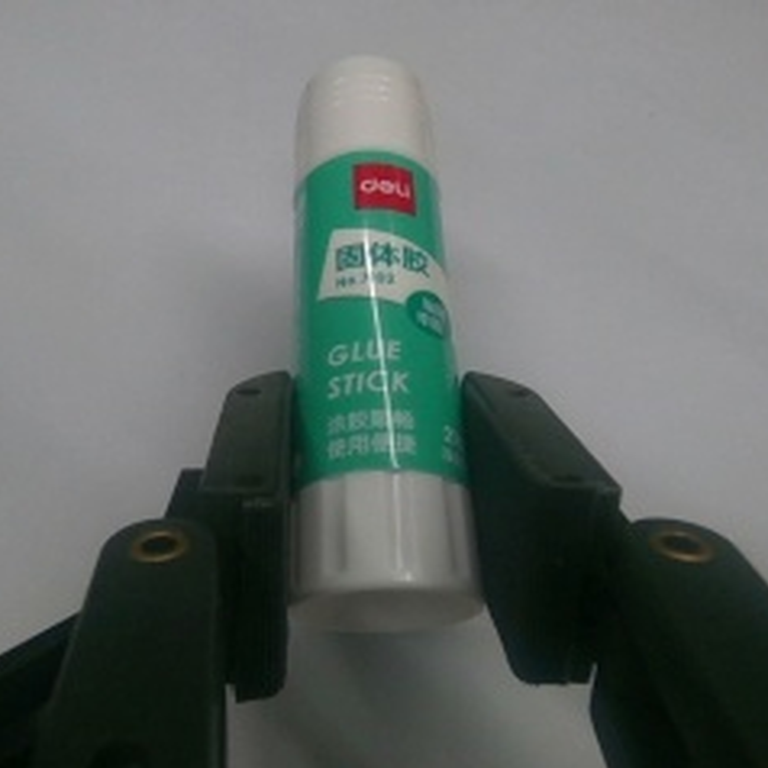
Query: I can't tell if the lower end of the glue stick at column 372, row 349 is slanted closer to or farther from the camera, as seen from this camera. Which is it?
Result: Closer to the camera
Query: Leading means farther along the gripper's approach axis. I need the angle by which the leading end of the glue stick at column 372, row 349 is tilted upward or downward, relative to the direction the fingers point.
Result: 45 degrees upward
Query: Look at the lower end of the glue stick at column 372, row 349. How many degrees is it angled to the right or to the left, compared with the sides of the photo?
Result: 3 degrees to the right
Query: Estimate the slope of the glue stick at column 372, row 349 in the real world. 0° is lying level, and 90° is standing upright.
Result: 9 degrees
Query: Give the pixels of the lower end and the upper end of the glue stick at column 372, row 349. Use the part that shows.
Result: column 385, row 631 and column 358, row 58
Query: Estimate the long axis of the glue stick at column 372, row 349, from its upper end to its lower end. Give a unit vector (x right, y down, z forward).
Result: x=0.05, y=0.89, z=-0.46
